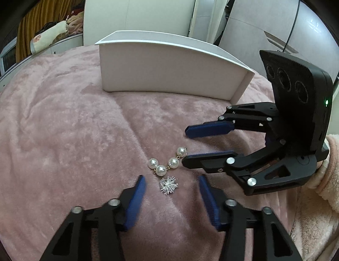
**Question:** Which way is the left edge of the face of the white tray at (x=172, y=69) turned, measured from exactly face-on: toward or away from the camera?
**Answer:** Toward the camera

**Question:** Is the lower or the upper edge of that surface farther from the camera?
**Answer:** The lower edge

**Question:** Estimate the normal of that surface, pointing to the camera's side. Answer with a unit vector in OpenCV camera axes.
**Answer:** (0.14, 0.84, -0.53)

